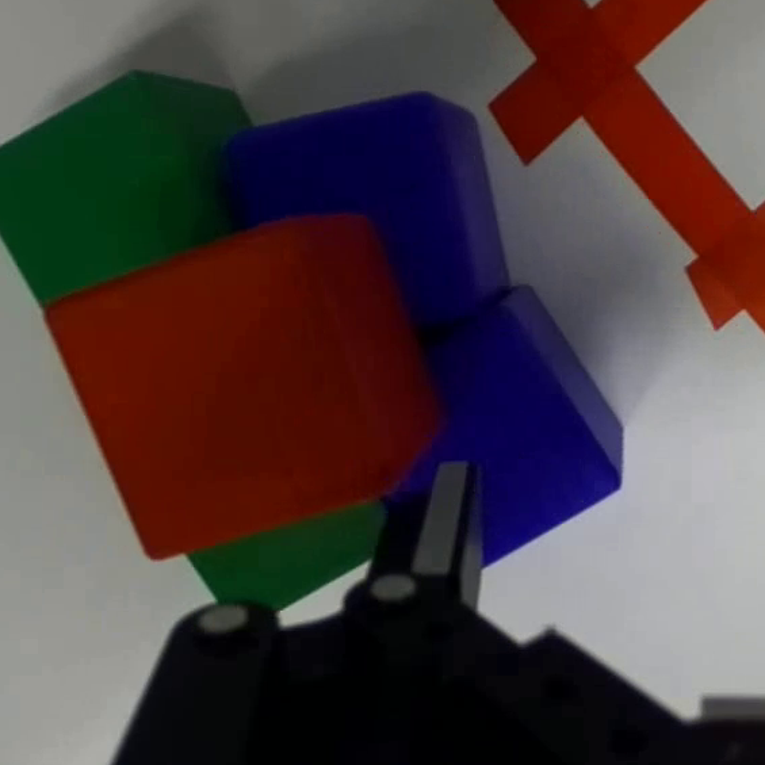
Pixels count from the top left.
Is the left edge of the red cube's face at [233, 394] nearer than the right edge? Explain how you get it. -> Normal (right, down, forward): [-0.26, 0.20, -0.94]
Result: no
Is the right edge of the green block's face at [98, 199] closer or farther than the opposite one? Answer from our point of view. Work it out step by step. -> Normal (right, down, forward): [-0.28, 0.21, -0.94]
Result: closer
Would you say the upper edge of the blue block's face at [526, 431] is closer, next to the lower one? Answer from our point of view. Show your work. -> Normal (right, down, forward): [-0.27, 0.20, -0.94]
Result: yes
